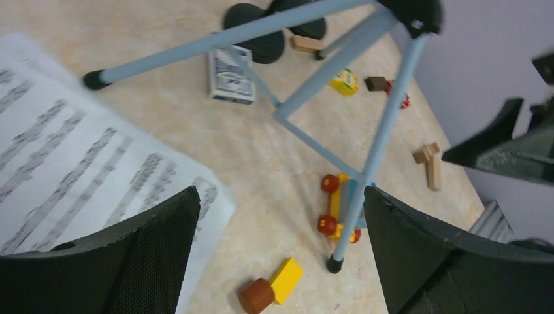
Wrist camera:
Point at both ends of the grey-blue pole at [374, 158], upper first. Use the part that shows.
[419, 34] and [331, 272]
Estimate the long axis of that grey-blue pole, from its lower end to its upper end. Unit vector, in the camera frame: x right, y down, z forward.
x=0.13, y=-0.84, z=-0.53
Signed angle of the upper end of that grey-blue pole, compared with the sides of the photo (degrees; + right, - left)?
20
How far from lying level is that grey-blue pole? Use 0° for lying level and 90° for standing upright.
51 degrees
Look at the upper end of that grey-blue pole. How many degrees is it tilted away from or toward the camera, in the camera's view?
33 degrees toward
